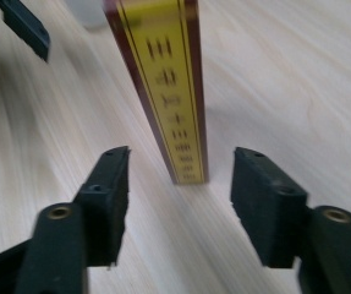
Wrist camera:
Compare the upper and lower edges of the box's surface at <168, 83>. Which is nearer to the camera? Upper
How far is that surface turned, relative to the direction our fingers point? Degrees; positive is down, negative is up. 39
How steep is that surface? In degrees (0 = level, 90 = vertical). 86 degrees
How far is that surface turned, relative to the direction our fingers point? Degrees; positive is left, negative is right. 0
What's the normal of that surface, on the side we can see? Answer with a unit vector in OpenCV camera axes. (0.05, 0.84, -0.55)
